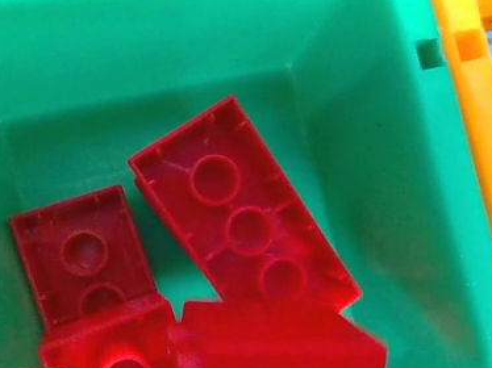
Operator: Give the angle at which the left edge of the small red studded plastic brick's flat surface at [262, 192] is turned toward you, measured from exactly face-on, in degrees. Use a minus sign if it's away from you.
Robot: 14
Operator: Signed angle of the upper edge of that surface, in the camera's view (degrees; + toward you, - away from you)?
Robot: -8
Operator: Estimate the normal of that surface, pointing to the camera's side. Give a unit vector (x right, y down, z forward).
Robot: (0.21, -0.15, -0.97)
